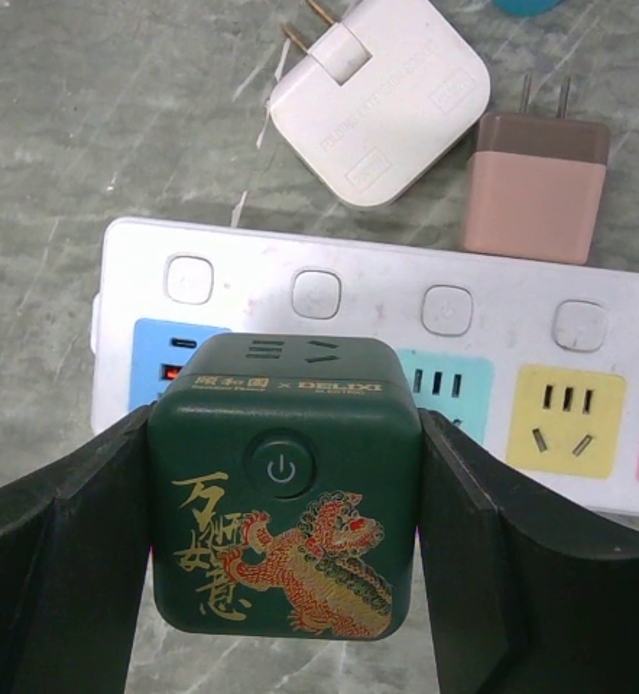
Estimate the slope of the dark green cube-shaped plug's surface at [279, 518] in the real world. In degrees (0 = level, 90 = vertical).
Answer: 4 degrees
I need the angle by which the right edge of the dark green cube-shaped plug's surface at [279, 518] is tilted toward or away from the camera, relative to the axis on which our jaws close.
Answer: toward the camera by 3 degrees
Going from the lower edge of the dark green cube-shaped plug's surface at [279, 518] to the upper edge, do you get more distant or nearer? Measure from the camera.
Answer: nearer
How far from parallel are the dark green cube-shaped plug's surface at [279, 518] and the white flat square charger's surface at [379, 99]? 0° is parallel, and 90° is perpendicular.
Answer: 5 degrees
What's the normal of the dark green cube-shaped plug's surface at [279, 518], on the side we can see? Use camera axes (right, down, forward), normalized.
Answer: x=-0.06, y=0.17, z=-0.98
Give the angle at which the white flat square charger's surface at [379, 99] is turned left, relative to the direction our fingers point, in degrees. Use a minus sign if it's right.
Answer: 6
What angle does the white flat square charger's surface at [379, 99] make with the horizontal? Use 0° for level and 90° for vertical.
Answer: 1 degree
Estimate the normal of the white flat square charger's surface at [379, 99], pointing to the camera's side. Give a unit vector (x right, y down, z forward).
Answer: x=-0.08, y=0.09, z=-0.99
